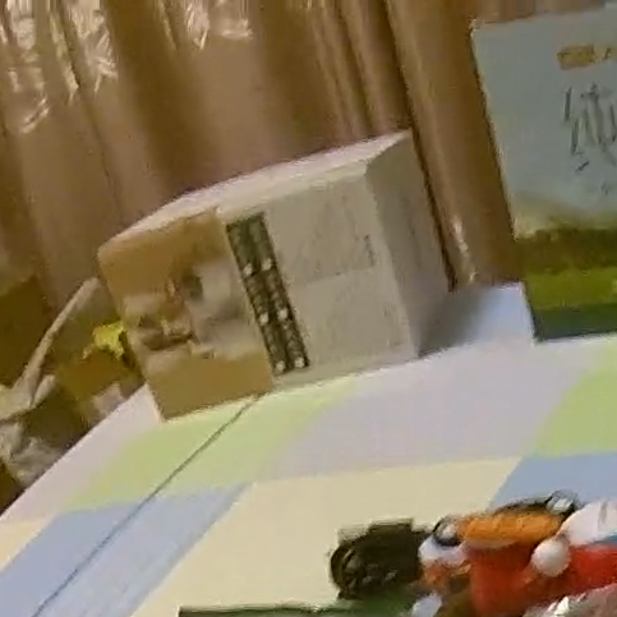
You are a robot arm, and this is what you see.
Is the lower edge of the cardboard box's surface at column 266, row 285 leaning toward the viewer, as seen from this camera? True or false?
false
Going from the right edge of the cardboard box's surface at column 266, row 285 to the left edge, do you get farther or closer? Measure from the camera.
farther
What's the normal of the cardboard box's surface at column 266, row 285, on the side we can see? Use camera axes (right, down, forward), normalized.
x=-0.27, y=0.31, z=-0.91
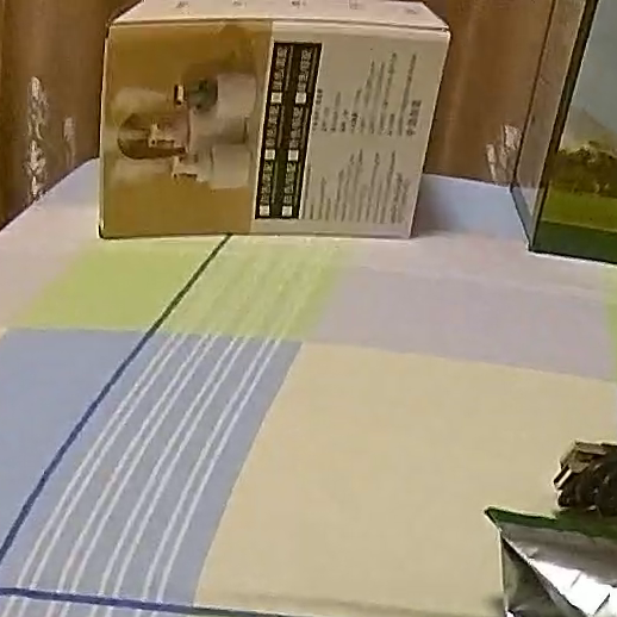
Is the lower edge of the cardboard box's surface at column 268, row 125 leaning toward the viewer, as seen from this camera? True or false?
false
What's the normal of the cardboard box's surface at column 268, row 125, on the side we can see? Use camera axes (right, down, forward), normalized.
x=0.04, y=0.43, z=-0.90
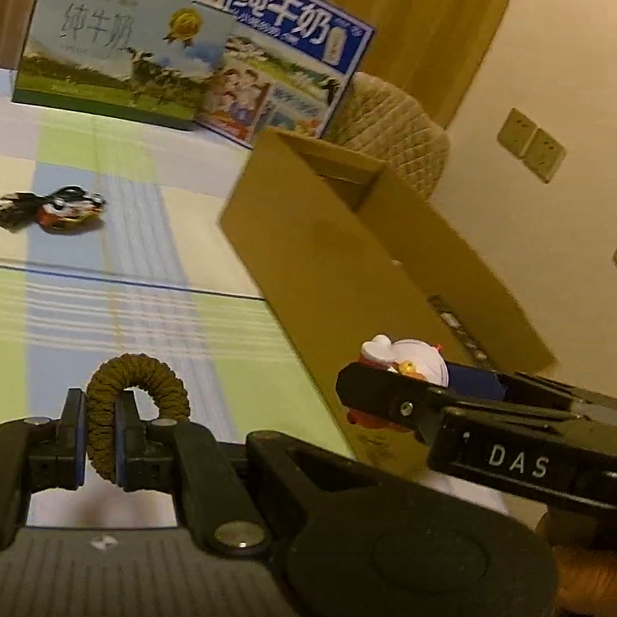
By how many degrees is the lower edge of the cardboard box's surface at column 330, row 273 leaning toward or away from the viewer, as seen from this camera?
0 degrees
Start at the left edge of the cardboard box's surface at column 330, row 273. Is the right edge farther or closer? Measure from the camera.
closer
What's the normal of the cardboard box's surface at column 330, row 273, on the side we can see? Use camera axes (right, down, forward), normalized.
x=-0.71, y=0.03, z=-0.70
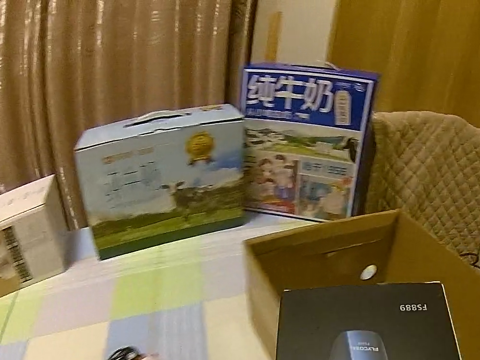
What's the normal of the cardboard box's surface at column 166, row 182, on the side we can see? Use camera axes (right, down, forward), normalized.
x=0.25, y=0.38, z=-0.89
